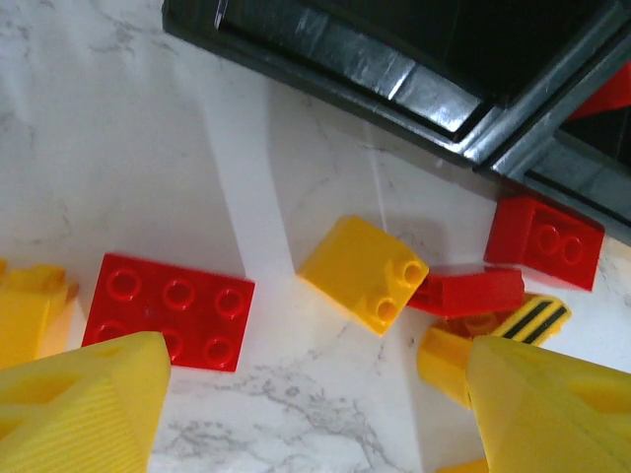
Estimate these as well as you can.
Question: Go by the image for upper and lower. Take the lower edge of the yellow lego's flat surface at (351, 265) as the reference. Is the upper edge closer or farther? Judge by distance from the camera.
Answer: farther

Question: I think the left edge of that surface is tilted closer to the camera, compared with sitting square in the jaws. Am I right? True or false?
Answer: false

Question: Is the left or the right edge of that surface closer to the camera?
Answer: right

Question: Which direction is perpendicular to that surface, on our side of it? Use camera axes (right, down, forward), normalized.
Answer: x=-0.34, y=-0.46, z=-0.82

